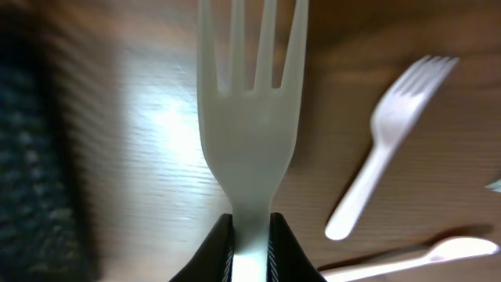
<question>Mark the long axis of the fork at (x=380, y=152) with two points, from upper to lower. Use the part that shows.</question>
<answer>(x=432, y=52) and (x=334, y=241)</answer>
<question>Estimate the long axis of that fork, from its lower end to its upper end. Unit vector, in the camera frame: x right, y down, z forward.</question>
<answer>x=0.15, y=-0.84, z=-0.53</answer>
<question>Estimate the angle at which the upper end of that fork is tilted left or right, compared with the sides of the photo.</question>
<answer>Right by 27 degrees.</answer>
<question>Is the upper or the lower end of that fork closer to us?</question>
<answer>Upper.</answer>
